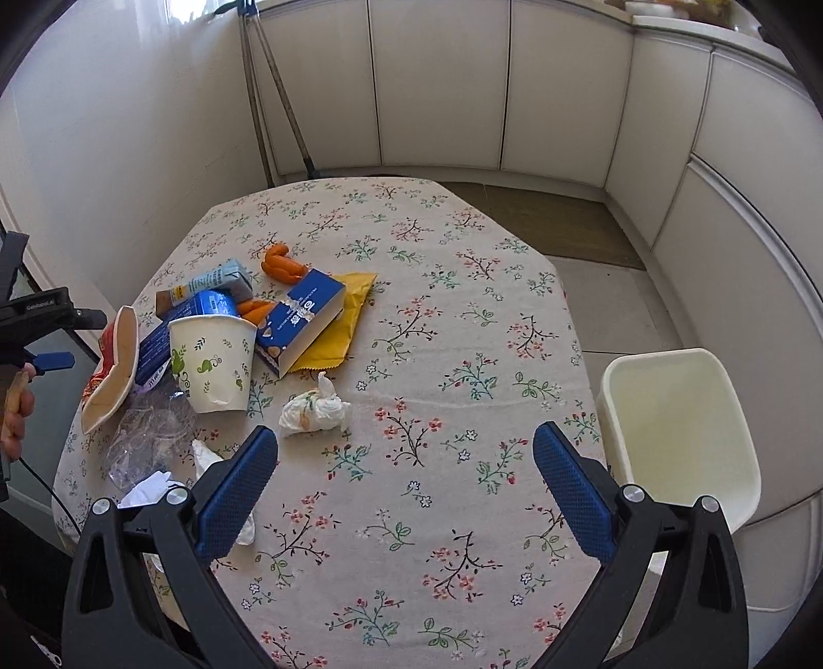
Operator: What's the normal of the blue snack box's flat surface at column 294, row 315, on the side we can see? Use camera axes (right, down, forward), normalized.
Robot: [-0.24, -0.52, -0.82]
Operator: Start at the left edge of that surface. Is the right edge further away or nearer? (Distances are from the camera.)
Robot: Nearer
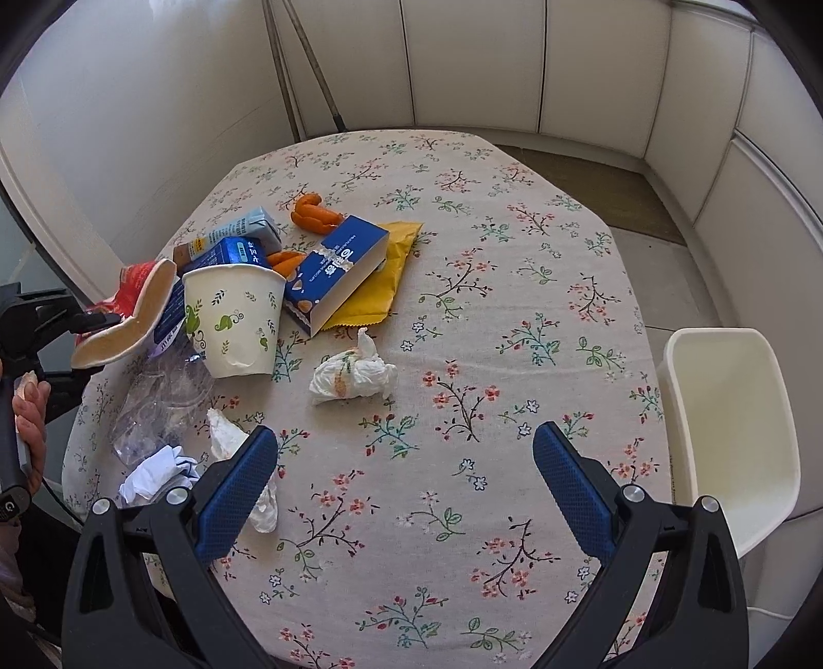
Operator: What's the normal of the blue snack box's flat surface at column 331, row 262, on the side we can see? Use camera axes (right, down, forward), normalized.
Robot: [-0.30, -0.44, -0.84]
